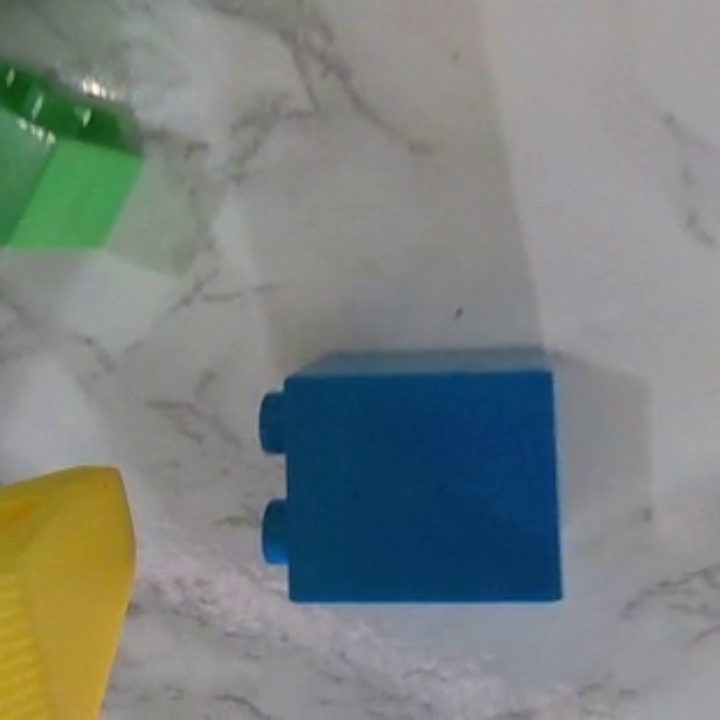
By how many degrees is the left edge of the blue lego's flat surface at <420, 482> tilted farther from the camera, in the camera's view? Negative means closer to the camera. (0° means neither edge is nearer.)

7

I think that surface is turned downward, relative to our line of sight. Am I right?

yes

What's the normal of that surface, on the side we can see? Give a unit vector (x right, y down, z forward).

[-0.19, 0.11, -0.97]

